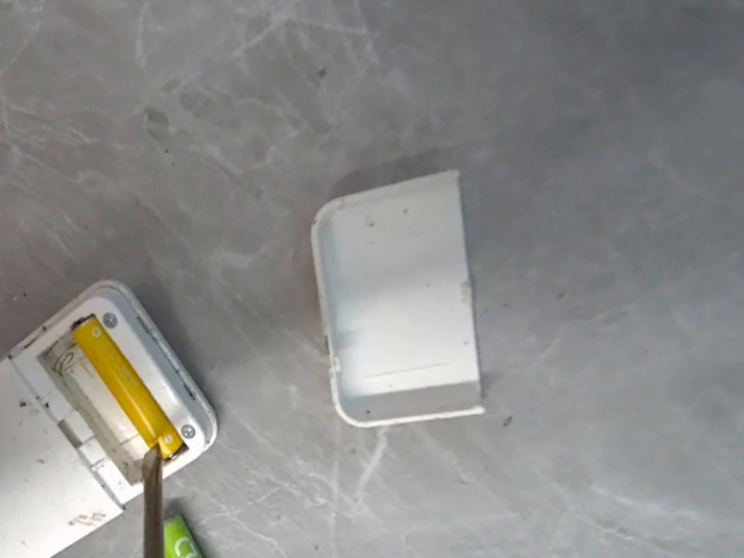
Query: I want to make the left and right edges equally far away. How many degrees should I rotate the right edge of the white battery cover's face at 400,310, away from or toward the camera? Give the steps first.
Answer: Normal (right, down, forward): [-0.04, 0.00, -1.00]
Result: 0 deg
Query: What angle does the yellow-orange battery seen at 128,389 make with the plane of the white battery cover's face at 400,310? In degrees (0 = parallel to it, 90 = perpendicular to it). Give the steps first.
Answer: Ends: upper 82,320; lower 173,456
Axis, lower to upper (right, down, forward): [-0.52, -0.84, -0.17]
Other normal: [-0.04, 0.00, -1.00]
Result: 11 deg
